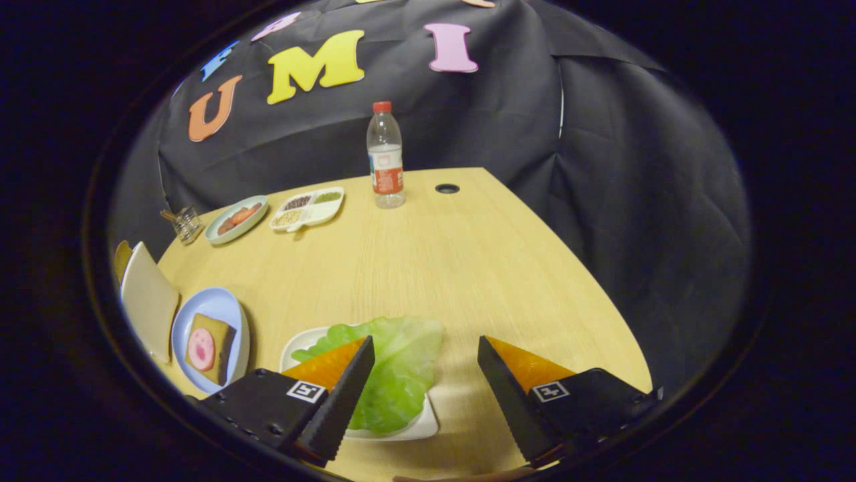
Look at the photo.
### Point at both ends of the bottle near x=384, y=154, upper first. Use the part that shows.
x=382, y=101 and x=390, y=208

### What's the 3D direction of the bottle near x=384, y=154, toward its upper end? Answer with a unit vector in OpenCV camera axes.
x=-0.02, y=-0.83, z=-0.56

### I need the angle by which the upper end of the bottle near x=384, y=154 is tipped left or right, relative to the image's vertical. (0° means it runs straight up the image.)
4 deg left.

